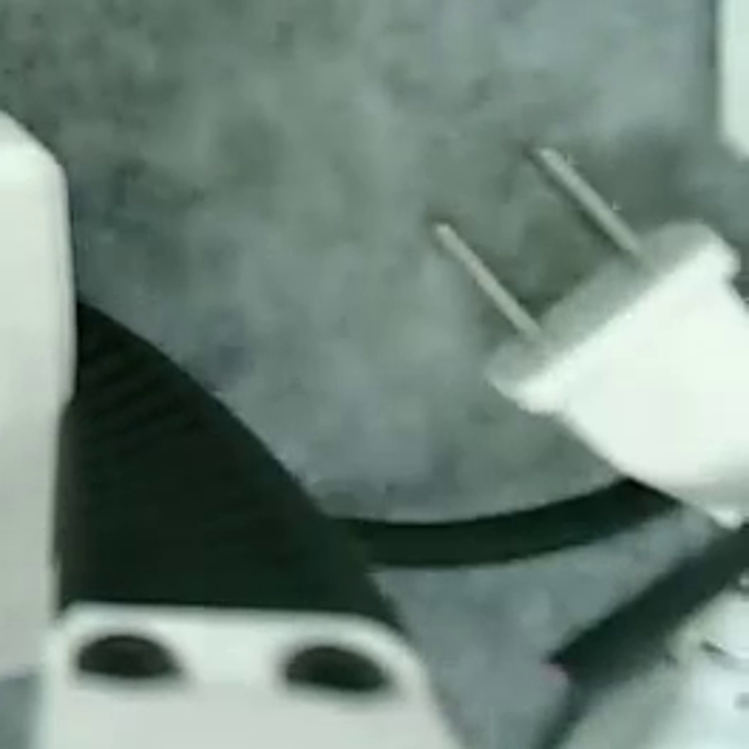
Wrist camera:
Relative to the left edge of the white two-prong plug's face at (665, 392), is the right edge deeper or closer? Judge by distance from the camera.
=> Deeper
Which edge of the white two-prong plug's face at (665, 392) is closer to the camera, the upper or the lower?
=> Upper
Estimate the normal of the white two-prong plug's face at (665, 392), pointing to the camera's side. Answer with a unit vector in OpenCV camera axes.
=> (0.41, 0.32, -0.85)
